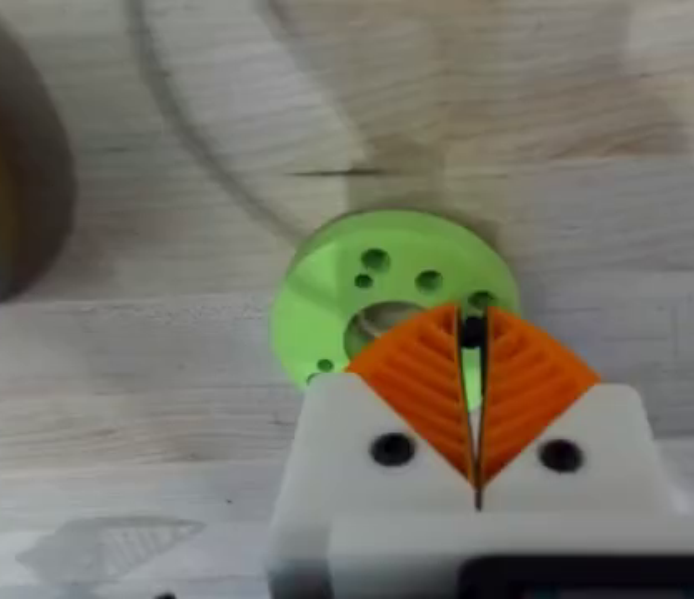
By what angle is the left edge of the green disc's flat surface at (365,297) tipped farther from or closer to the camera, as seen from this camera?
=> farther by 7 deg
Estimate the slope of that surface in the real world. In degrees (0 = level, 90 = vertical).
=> 2 deg
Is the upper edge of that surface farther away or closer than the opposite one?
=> closer
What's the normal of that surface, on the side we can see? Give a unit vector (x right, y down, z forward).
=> (-0.12, 0.55, -0.83)
